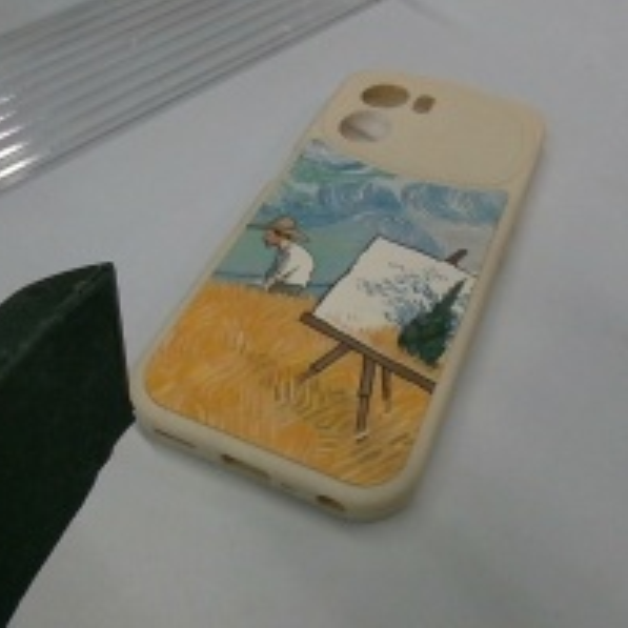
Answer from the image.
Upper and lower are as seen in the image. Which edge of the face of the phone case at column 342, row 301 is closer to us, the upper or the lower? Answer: The lower edge
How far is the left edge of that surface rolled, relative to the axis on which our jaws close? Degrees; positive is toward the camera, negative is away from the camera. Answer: 2
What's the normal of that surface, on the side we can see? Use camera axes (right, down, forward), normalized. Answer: [-0.03, -0.59, -0.81]
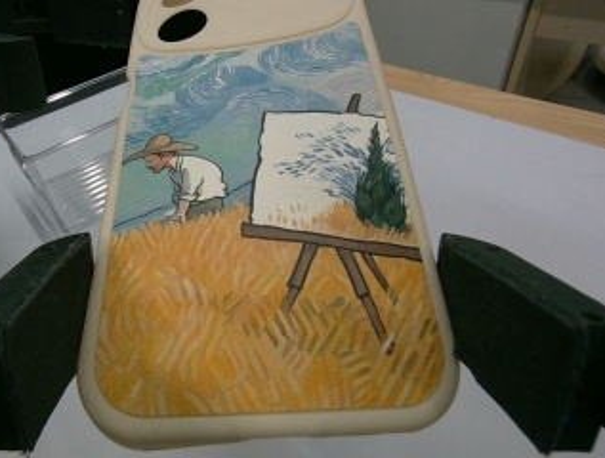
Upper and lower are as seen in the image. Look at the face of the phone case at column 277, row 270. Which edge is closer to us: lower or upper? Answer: The lower edge
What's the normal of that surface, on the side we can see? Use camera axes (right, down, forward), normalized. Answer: [0.10, -0.39, -0.92]
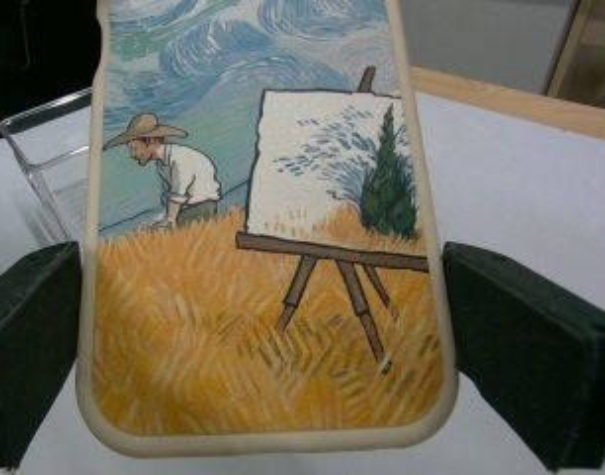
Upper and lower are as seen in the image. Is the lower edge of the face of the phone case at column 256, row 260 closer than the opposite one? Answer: Yes
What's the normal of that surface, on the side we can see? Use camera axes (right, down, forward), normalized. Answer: [0.13, -0.29, -0.95]
